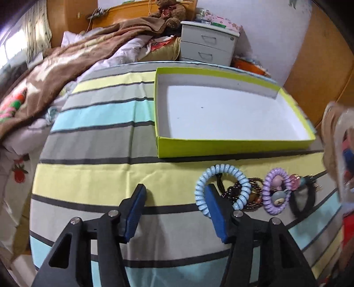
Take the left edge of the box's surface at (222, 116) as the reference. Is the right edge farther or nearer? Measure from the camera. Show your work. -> Normal (right, down, forward): x=0.09, y=-0.56, z=-0.83
Result: Farther
